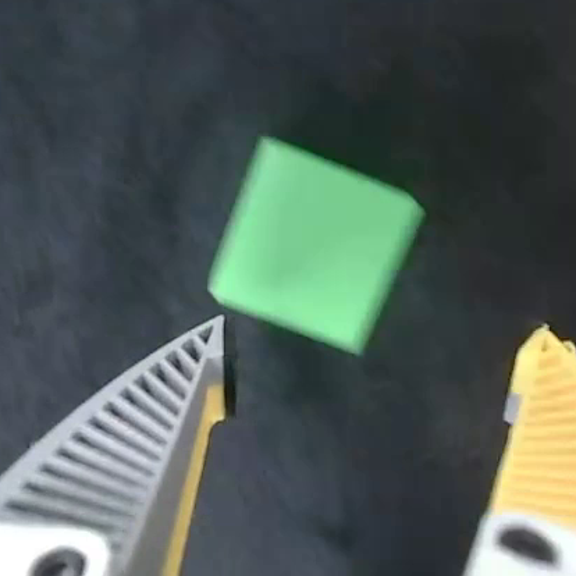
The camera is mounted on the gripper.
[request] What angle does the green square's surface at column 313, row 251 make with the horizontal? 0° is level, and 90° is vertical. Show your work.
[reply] Normal (right, down, forward): (0.03, 0.37, -0.93)
Up: (0.01, 0.44, -0.90)
Result: 4 degrees
